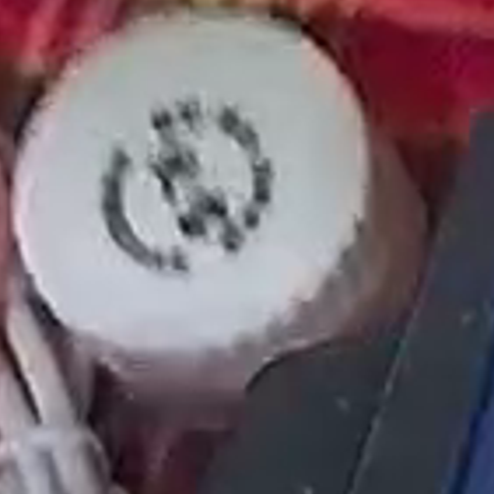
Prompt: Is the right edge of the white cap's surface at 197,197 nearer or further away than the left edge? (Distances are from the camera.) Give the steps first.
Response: Normal (right, down, forward): (-0.31, -0.42, -0.85)
Result: nearer

